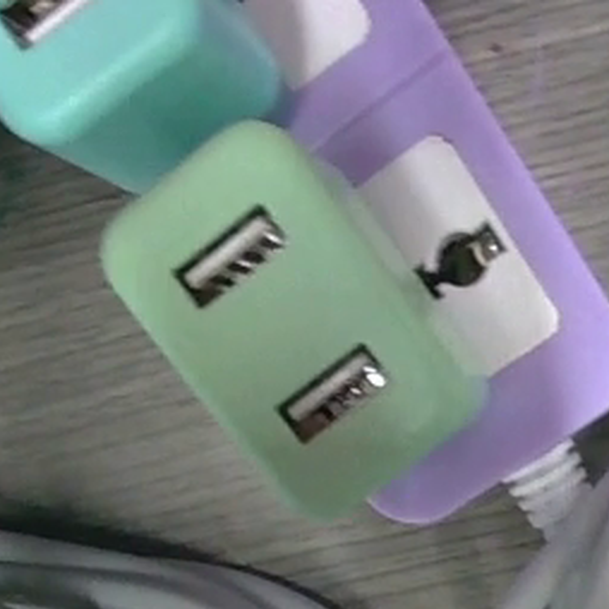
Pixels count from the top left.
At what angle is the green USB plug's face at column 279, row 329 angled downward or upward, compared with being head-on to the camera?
0 deg
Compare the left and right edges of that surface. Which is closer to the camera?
the right edge
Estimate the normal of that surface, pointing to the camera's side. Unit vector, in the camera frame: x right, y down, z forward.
x=-0.21, y=-0.02, z=-0.98
